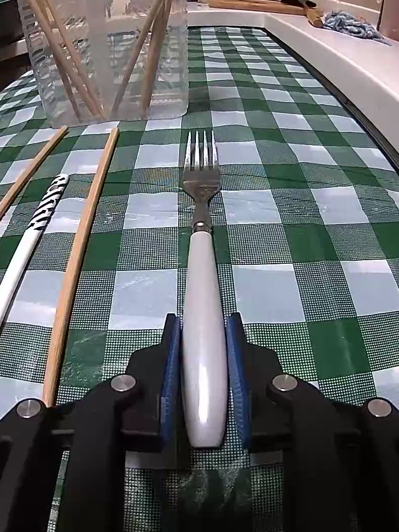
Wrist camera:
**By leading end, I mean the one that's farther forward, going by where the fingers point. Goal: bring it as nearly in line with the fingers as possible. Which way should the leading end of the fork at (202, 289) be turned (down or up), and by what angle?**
Turn it down by 31 degrees

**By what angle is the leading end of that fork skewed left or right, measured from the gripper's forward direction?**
Left by 1 degree

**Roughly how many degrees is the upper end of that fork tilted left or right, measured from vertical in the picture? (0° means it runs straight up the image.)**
Left by 1 degree

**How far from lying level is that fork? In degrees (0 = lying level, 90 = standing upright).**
4 degrees

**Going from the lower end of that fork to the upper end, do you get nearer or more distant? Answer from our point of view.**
More distant

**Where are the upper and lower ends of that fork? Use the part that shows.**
(200, 131) and (205, 447)

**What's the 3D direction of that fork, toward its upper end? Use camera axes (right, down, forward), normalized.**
x=-0.01, y=-0.75, z=0.66

